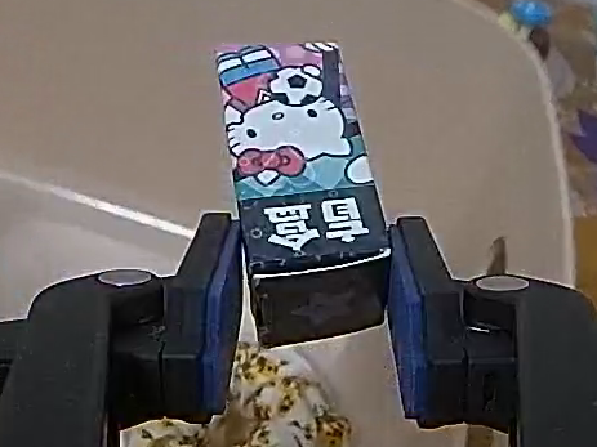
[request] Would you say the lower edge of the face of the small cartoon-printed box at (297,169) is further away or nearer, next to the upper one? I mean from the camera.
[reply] nearer
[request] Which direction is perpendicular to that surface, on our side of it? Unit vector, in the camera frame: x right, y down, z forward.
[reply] x=-0.05, y=-0.58, z=-0.82
